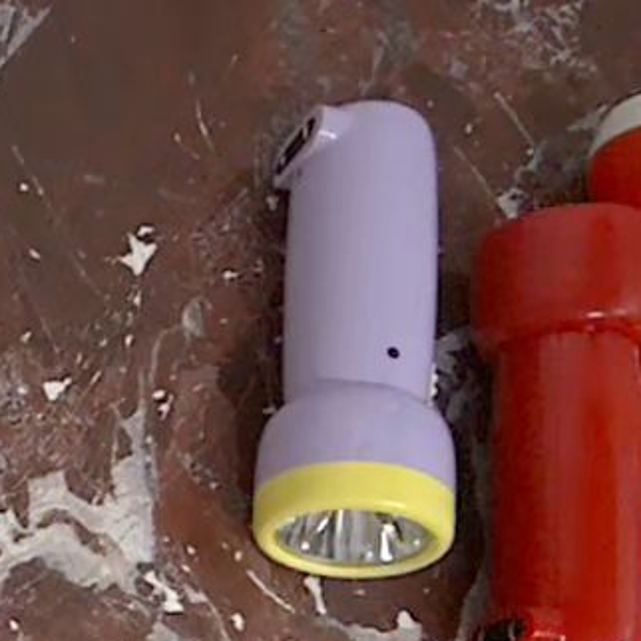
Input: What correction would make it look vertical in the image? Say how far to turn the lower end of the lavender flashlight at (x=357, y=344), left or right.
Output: Turn it right by 3 deg
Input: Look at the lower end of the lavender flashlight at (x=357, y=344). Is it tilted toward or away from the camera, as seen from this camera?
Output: Toward
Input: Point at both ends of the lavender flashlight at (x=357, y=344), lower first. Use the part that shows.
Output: (x=346, y=577) and (x=368, y=101)
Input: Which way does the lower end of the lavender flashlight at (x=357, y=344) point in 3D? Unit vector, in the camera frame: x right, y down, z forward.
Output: (-0.02, 0.83, -0.56)
